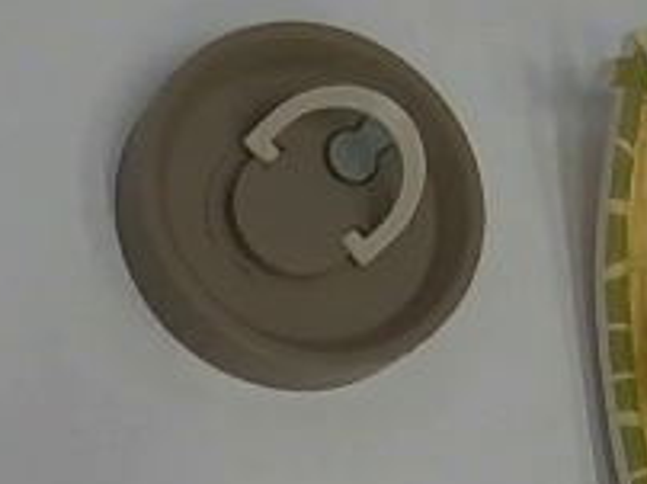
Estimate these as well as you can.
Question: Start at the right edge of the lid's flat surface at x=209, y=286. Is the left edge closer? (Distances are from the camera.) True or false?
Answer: True

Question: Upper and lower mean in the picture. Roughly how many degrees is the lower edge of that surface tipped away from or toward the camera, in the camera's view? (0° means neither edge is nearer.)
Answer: Toward by 22 degrees

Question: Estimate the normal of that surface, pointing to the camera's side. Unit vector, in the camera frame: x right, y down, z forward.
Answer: (0.48, -0.36, -0.80)

